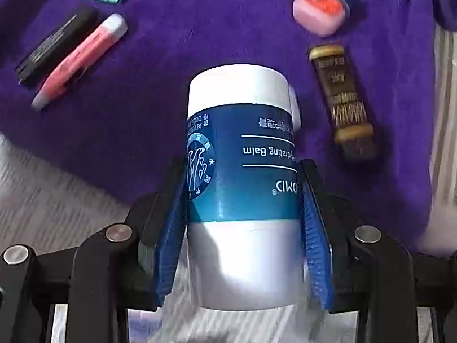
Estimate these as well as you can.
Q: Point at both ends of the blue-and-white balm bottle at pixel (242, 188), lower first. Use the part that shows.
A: (249, 310) and (236, 64)
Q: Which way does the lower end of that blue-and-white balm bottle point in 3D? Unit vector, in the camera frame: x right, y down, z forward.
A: [0.04, 0.99, -0.16]
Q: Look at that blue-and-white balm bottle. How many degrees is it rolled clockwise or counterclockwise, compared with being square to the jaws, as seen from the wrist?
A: Counterclockwise by 4°.
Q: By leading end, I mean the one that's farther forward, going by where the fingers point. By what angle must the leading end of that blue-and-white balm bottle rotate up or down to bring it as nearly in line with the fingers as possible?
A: Turn it down by 51°.
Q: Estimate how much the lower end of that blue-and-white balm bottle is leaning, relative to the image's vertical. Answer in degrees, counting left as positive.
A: -3
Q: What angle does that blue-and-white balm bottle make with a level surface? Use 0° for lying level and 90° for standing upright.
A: 8°.
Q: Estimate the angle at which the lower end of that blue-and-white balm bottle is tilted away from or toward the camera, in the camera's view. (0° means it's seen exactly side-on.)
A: Toward by 7°.
